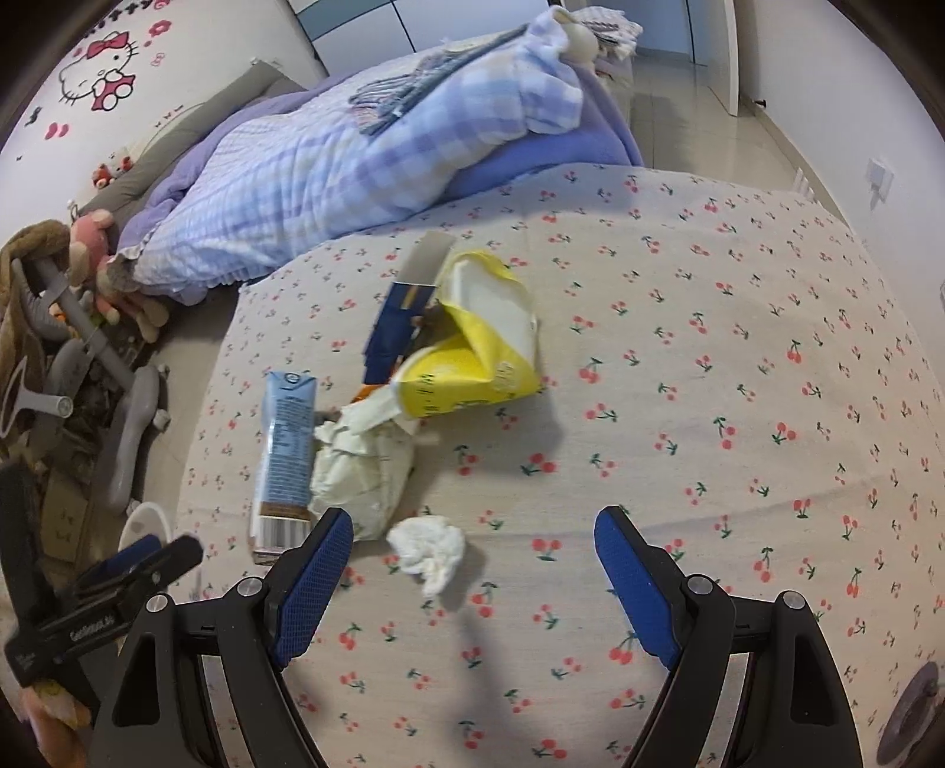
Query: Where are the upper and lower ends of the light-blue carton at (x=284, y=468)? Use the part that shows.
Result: (x=296, y=371) and (x=281, y=565)
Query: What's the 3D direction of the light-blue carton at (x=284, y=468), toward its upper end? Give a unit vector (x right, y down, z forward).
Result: x=-0.14, y=-0.82, z=0.56
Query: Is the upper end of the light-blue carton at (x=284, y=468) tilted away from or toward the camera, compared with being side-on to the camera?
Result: Away
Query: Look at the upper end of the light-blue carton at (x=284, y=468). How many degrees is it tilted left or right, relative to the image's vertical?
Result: Right by 4°
